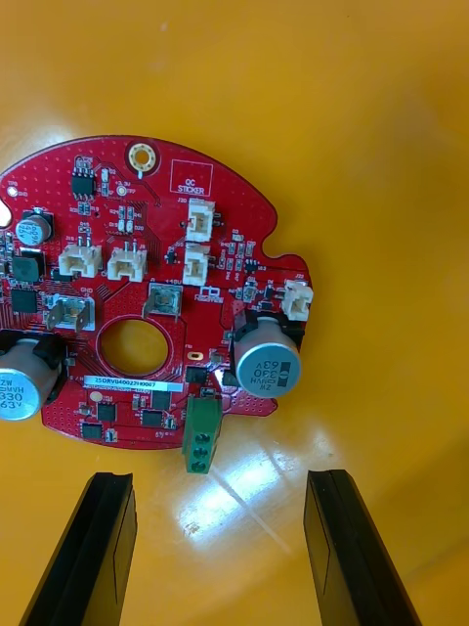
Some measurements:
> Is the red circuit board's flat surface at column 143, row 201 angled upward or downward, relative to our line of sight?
down
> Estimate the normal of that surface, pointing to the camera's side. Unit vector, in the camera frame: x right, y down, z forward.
x=0.06, y=0.43, z=-0.90
